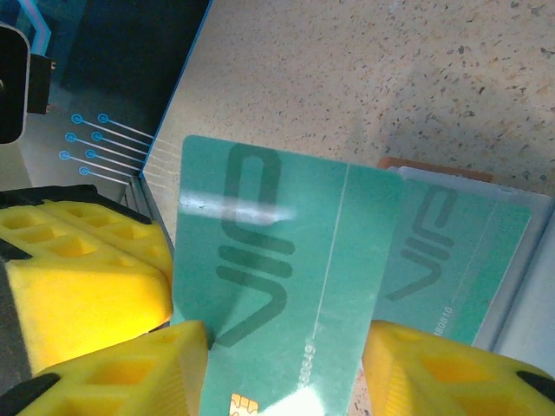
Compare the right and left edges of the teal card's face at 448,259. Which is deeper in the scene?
left
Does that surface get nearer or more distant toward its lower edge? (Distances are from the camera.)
nearer
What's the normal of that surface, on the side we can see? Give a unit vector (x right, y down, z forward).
x=-0.72, y=-0.27, z=-0.64
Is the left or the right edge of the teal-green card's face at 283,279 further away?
left
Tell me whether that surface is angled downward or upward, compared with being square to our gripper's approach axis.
up
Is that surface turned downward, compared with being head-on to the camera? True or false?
true
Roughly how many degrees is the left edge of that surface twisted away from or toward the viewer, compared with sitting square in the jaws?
18° away
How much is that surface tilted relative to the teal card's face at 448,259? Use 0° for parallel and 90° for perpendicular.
39°
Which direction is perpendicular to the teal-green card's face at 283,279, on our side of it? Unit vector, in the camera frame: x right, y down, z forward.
x=-0.31, y=0.15, z=-0.94
